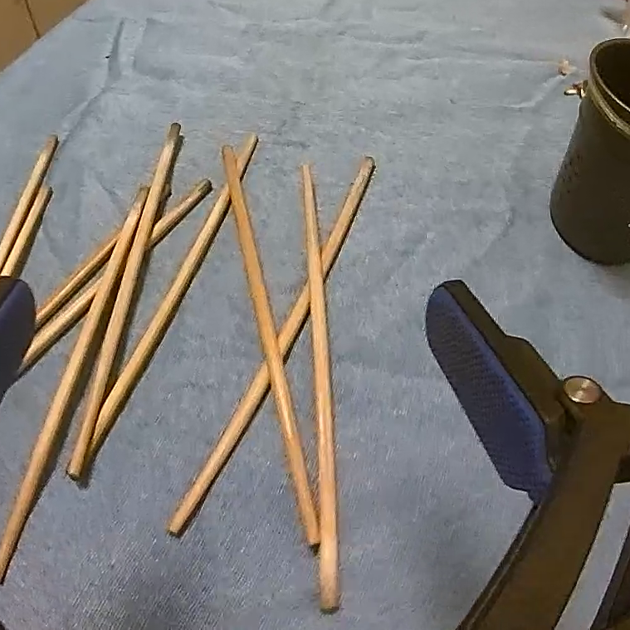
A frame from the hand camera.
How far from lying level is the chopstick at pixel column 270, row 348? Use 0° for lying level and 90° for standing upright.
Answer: 0°
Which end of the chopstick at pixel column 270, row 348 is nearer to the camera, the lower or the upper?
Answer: the lower end
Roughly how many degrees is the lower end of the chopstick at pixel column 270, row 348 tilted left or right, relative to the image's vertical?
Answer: 12° right
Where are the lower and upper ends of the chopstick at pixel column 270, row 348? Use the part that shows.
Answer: column 314, row 545 and column 226, row 146
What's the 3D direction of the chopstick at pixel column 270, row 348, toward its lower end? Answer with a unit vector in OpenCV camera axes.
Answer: [0.25, 0.84, -0.47]
